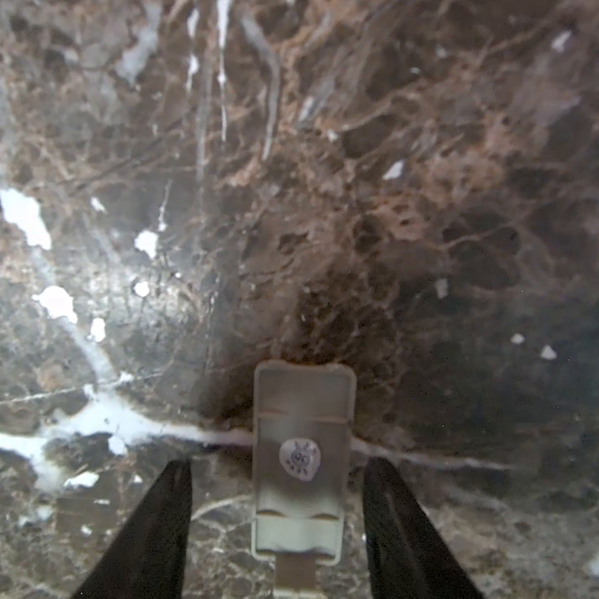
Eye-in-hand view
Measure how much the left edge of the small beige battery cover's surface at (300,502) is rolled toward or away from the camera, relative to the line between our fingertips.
Away by 4°

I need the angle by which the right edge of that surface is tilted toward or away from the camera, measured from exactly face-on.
0°

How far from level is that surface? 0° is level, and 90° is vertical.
3°

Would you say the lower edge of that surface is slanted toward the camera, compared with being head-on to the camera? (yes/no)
No

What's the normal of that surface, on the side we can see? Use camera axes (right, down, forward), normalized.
(0.00, 0.34, -0.94)

